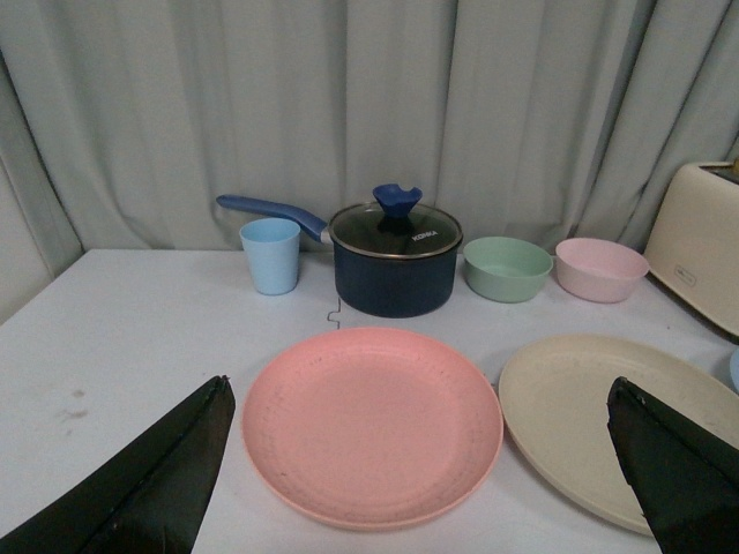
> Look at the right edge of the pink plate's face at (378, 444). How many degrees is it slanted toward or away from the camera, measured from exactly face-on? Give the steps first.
Normal (right, down, forward): x=0.01, y=-0.88, z=-0.48
Result: 2 degrees away
